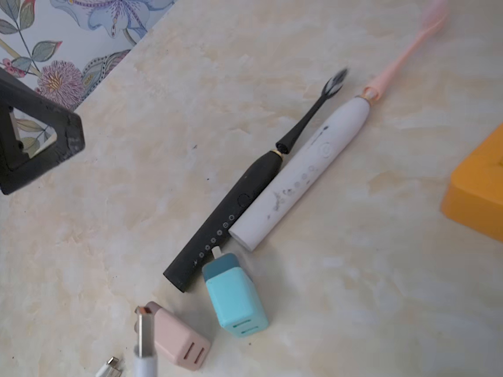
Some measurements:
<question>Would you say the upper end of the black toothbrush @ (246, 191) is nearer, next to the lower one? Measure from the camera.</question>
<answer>no</answer>
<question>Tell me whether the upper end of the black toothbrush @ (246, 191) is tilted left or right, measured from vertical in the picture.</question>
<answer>right</answer>
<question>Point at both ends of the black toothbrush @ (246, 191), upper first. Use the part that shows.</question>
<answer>(346, 69) and (171, 283)</answer>
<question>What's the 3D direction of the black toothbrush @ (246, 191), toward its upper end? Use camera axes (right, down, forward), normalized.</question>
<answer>[0.60, -0.71, 0.38]</answer>
